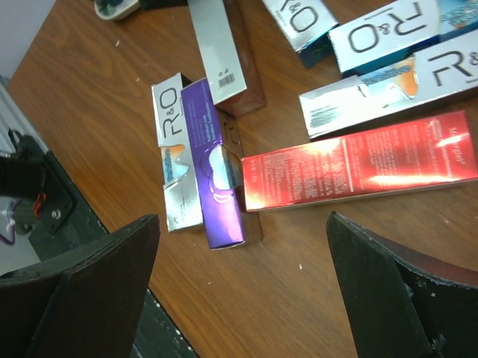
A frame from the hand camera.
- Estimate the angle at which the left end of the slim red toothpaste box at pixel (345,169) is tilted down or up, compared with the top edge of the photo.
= Down by 10 deg.
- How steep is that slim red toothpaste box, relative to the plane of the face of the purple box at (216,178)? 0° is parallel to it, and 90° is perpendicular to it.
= 0 deg.
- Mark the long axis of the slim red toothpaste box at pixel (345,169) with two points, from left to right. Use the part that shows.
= (242,187) and (473,146)
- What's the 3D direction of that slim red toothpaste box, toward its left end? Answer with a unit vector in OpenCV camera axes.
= [-0.90, 0.17, 0.41]
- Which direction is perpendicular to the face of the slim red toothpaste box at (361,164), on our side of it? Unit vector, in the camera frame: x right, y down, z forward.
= [-0.43, -0.15, -0.89]
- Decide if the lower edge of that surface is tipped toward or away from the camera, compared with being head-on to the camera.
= Toward the camera.
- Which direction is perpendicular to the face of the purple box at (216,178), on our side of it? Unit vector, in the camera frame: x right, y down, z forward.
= [-0.43, -0.17, -0.89]
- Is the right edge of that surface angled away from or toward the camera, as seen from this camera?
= Toward the camera.
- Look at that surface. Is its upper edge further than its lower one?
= Yep.
